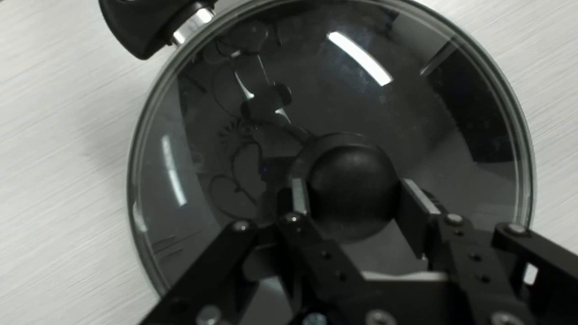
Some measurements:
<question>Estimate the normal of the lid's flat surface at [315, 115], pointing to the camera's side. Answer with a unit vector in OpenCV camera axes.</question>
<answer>(0.03, 0.03, -1.00)</answer>
